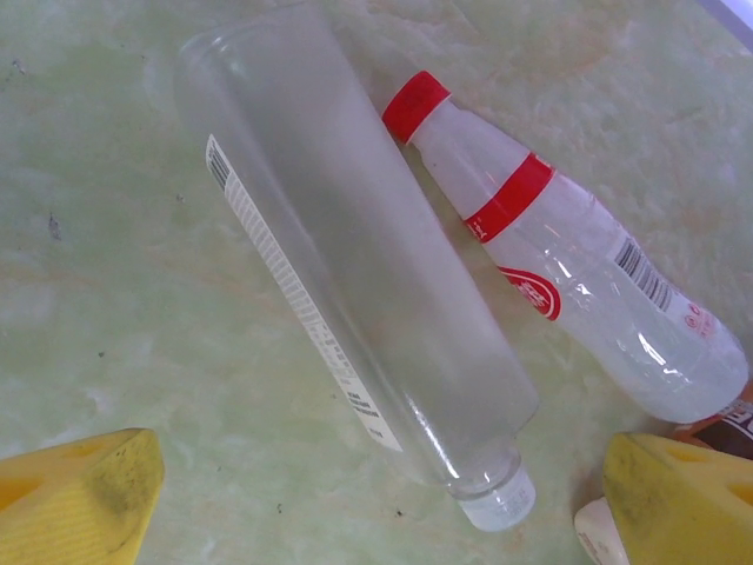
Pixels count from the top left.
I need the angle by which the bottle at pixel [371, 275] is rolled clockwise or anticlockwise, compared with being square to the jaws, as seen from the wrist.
33° anticlockwise
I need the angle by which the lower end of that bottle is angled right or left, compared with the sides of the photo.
30° right
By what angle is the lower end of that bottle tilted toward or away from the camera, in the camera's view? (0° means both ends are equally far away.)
3° away from the camera
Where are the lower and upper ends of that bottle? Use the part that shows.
[514, 525] and [225, 20]
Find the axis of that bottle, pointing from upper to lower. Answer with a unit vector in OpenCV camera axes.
(0.50, 0.87, 0.06)
